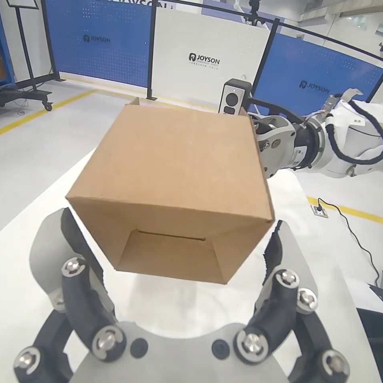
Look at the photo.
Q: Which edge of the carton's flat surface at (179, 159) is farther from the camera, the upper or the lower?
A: the upper edge
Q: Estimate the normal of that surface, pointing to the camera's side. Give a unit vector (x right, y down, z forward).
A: x=0.11, y=-0.67, z=-0.73
